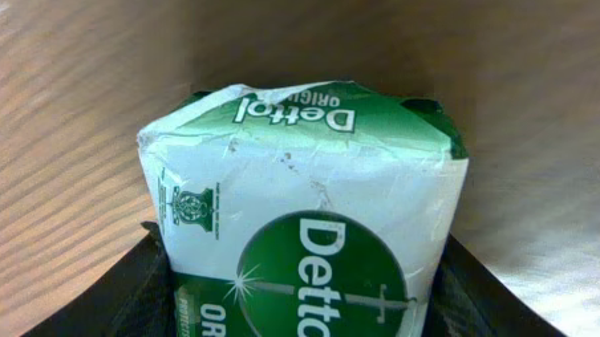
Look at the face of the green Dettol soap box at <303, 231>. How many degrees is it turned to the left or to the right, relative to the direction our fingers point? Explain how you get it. Normal (right, down, forward): x=-0.16, y=0.37, z=-0.92
Fingers: x=0.01, y=-0.56, z=0.83
Result: 8° left.
